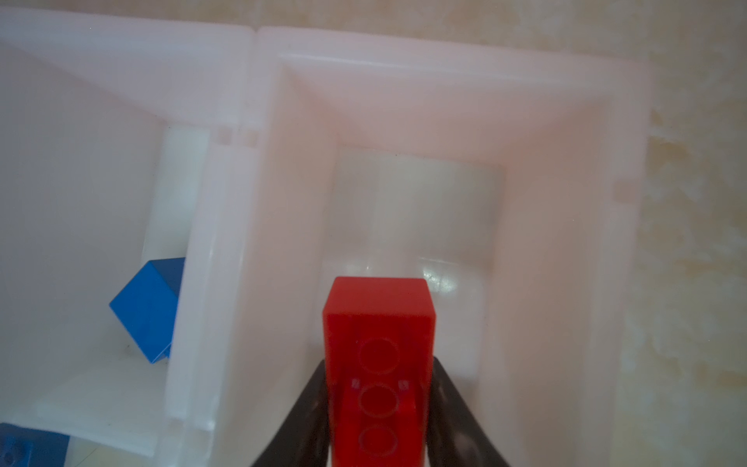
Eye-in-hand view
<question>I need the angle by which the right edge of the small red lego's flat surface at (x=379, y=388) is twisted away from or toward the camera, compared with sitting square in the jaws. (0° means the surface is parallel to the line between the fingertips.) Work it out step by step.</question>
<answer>Normal (right, down, forward): [0.00, 0.19, -0.98]
Line between the fingertips: [1.00, 0.00, 0.00]
Result: 0 degrees.</answer>
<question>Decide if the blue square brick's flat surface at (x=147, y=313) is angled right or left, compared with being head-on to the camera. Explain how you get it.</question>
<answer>Normal (right, down, forward): [-0.11, -0.04, -0.99]
Result: Left.</answer>
